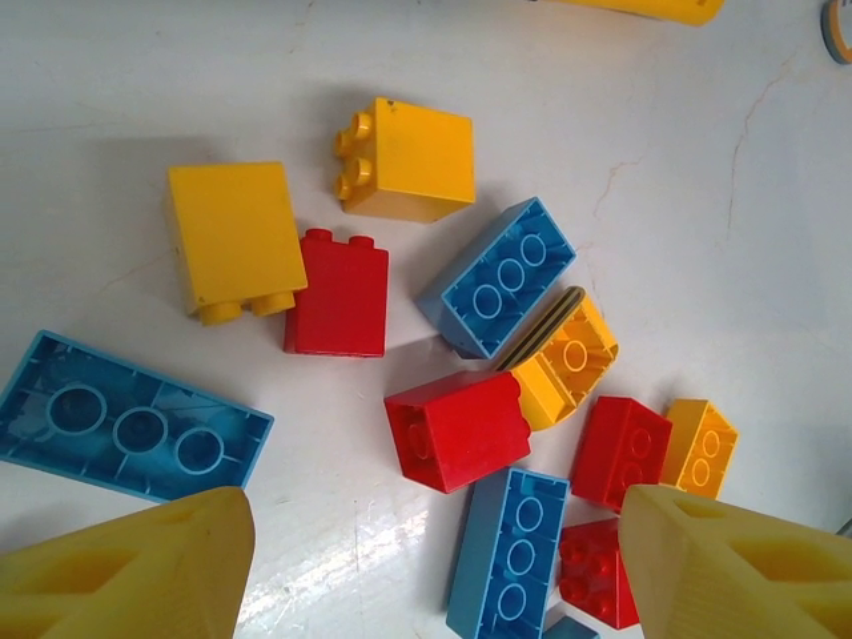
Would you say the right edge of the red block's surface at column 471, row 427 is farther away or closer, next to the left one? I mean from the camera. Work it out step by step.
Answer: Normal (right, down, forward): x=0.49, y=-0.10, z=-0.87
Result: Farther away.
